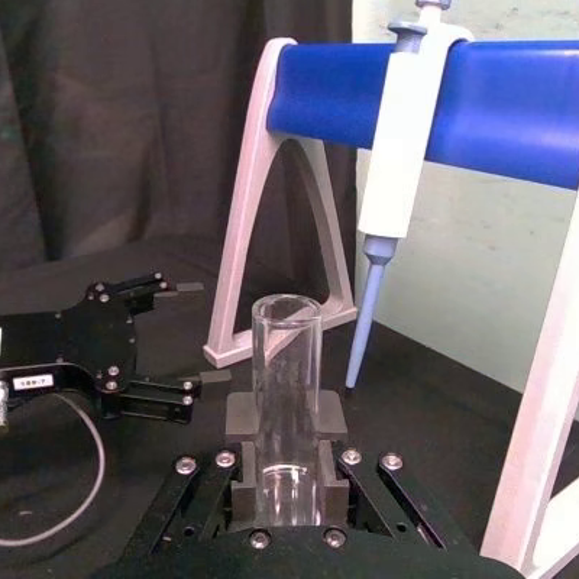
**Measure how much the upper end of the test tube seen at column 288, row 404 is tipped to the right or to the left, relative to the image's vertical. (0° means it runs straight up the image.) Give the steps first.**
Ends: upper column 290, row 294; lower column 286, row 526
Result: to the right by 1°

